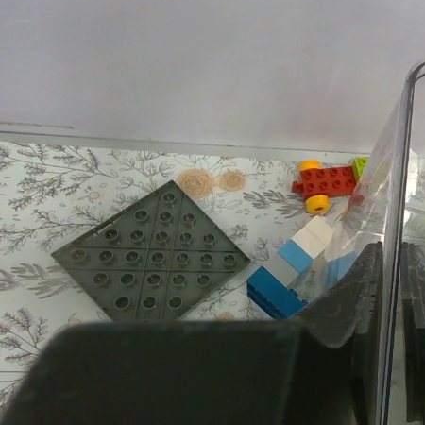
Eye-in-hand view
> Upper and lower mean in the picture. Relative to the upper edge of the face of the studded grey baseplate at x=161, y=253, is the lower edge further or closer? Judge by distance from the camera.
Closer.
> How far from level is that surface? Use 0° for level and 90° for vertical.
2 deg.
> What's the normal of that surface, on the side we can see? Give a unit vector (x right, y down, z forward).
(-0.09, -0.38, -0.92)
